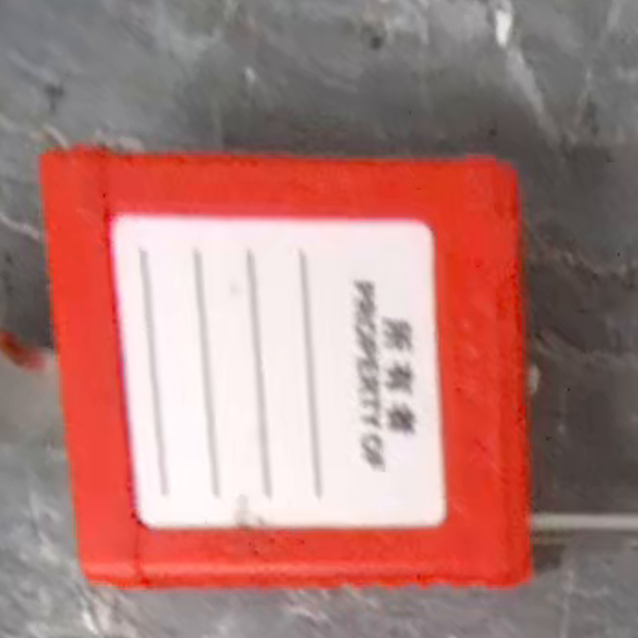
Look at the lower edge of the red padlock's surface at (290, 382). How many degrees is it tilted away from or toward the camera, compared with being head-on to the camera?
8° toward

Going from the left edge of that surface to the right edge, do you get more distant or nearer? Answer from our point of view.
Nearer

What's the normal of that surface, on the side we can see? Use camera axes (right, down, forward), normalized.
x=-0.21, y=-0.18, z=-0.96

